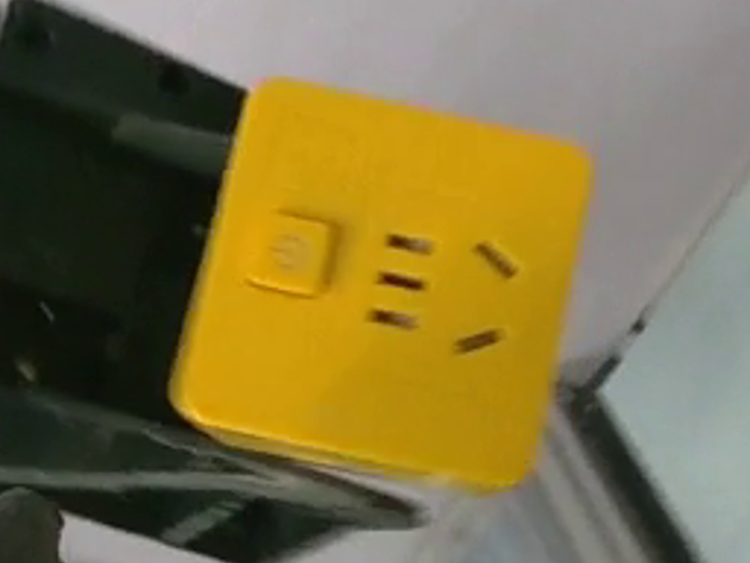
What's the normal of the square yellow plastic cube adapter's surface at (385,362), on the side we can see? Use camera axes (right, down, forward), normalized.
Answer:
(-0.02, -0.19, -0.98)
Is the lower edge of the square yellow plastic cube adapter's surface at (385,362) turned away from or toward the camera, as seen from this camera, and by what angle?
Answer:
8 degrees toward the camera
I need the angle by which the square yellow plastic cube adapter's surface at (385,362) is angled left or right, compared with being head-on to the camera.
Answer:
1 degree left
